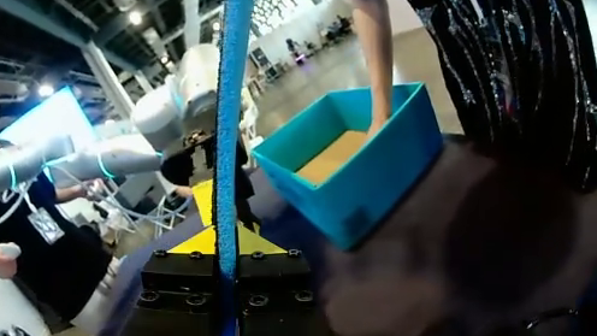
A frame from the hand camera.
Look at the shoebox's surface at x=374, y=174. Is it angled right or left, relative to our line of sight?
Right.

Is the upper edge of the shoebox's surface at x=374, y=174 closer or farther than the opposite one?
Closer.

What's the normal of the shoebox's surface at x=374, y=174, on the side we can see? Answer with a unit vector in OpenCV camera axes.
x=0.44, y=0.21, z=-0.87

